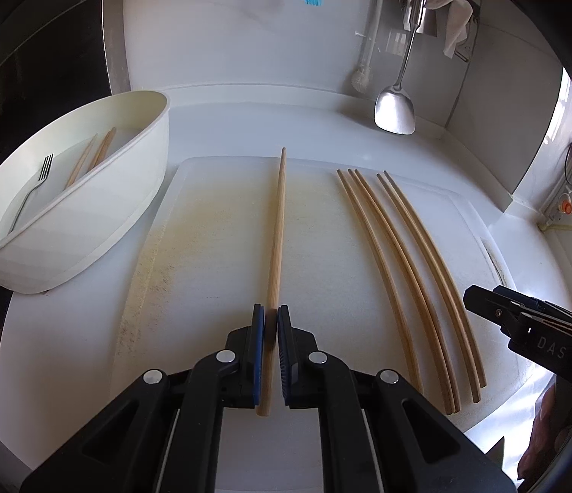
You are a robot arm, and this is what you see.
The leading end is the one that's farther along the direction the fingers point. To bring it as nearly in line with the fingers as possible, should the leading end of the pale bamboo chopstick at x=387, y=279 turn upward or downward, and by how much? Turn it down by 39°
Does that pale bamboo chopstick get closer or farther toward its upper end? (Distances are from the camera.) Farther
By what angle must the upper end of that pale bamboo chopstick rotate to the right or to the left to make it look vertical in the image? Turn it right by 19°
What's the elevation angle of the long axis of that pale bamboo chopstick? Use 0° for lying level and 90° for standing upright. 0°
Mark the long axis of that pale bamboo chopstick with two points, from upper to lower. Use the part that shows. x=338, y=169 and x=417, y=393
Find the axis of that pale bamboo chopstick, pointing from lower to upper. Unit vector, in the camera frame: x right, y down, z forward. x=-0.13, y=-0.79, z=0.59
